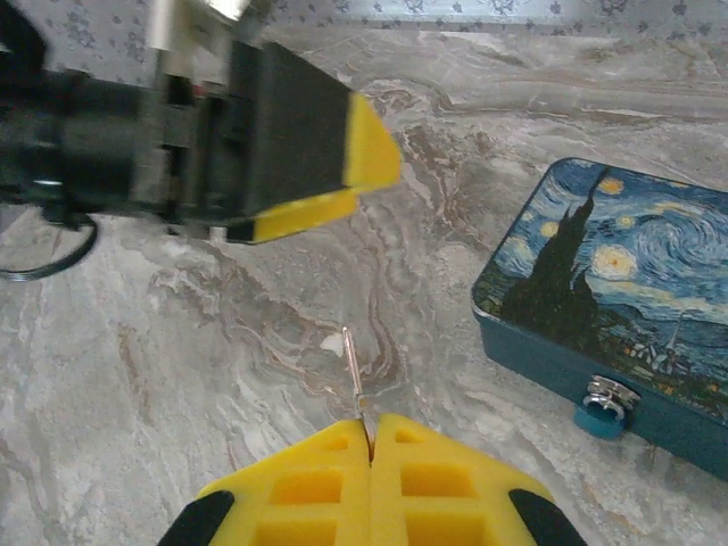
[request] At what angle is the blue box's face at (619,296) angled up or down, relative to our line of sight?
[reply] 30 degrees up.
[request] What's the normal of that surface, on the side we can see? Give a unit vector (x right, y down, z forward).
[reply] [-0.29, -0.53, -0.80]
